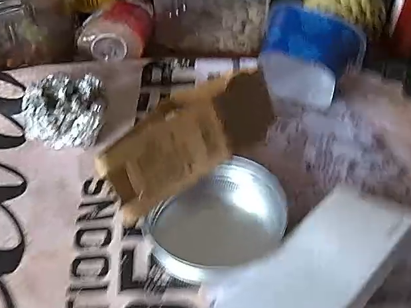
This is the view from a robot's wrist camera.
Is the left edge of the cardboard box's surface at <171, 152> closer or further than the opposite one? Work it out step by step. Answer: Normal (right, down, forward): [0.51, -0.02, -0.86]
Result: Closer.
